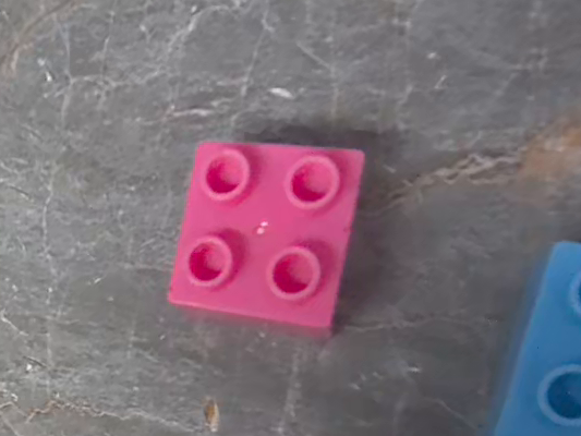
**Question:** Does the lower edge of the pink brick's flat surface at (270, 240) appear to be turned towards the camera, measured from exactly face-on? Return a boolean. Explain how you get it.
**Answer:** Normal (right, down, forward): x=-0.06, y=-0.28, z=-0.96
Result: true

